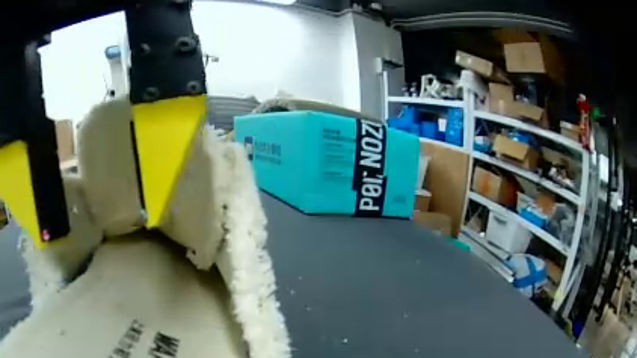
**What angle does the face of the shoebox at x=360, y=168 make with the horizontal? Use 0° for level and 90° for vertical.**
89 degrees

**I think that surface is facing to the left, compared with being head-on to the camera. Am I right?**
no

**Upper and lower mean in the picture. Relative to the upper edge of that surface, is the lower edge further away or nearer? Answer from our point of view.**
further away

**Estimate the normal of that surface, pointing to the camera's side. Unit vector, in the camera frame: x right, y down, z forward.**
x=0.50, y=0.18, z=-0.85

